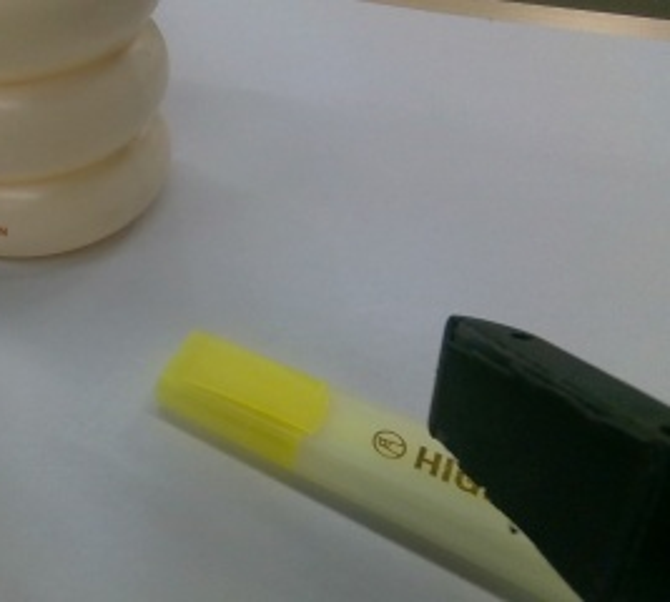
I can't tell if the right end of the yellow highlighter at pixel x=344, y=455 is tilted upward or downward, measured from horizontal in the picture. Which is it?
Down.
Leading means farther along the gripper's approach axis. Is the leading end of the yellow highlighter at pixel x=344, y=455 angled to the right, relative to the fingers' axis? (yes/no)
No.
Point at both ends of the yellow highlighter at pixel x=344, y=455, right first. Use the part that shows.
x=580, y=595 and x=174, y=354
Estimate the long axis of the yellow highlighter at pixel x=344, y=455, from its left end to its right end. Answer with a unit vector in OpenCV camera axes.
x=0.89, y=0.45, z=-0.10
